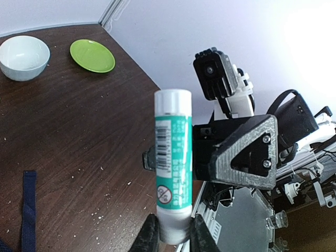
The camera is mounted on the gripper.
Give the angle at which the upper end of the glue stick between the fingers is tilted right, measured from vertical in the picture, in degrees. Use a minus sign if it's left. -2
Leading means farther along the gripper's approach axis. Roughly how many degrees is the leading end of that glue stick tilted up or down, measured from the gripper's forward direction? 66 degrees up
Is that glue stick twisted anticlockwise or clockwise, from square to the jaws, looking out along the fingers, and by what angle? 3 degrees anticlockwise
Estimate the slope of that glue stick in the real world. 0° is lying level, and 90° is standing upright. 27 degrees
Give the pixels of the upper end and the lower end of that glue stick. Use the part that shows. column 171, row 89 and column 177, row 244
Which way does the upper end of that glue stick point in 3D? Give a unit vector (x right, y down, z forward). [-0.04, -1.00, 0.03]
